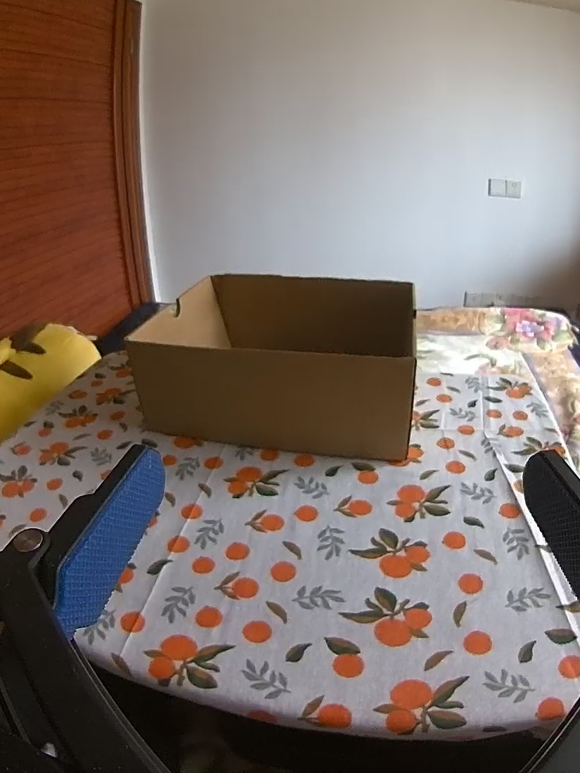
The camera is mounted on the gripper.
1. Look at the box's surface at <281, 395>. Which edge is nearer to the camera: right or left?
The right edge
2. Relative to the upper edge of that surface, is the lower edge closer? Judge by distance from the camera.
Nope
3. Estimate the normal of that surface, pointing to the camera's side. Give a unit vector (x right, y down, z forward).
x=-0.23, y=0.55, z=-0.81
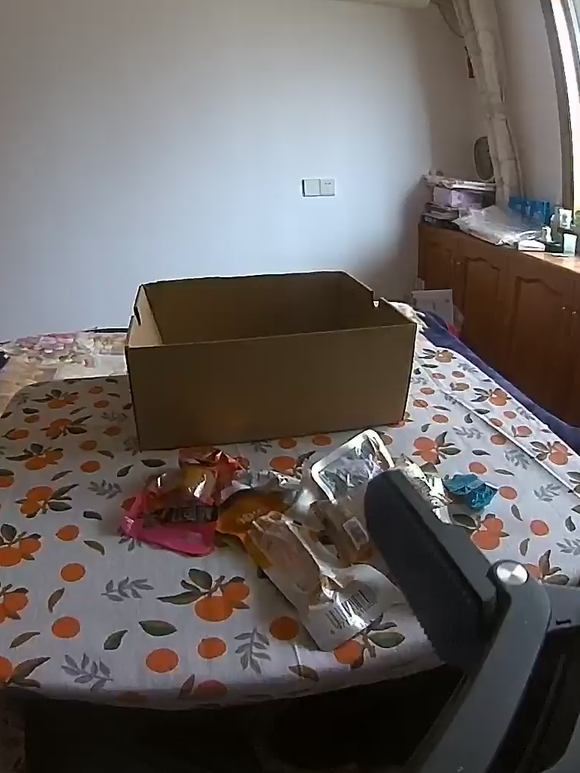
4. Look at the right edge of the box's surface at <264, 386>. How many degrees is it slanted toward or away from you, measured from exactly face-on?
13° away from me
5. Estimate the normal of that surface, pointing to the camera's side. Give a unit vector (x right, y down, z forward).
x=0.24, y=0.49, z=-0.84
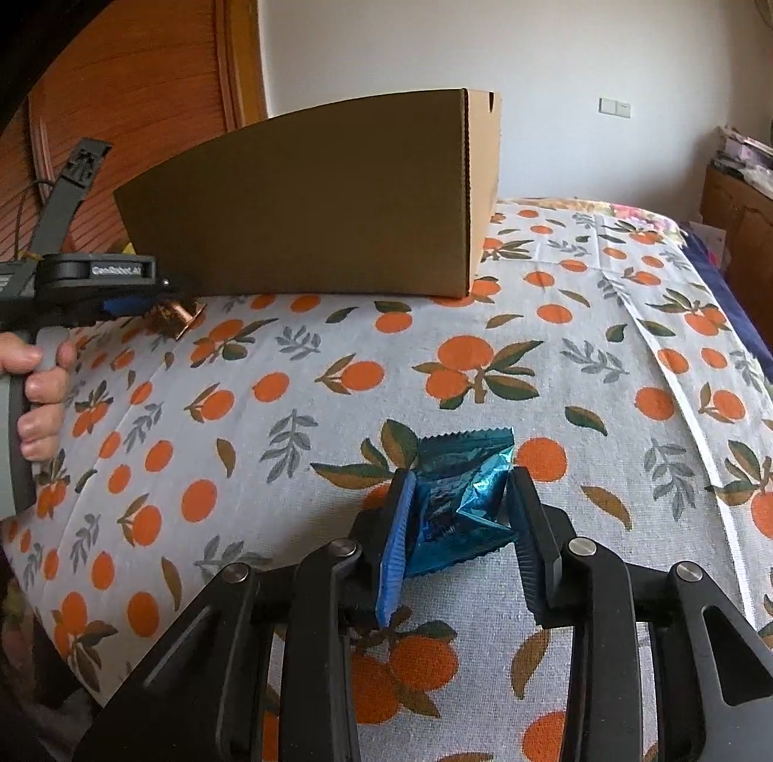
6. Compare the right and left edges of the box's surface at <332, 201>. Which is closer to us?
The right edge
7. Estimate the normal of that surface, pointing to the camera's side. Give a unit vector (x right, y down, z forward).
x=-0.28, y=0.73, z=-0.62
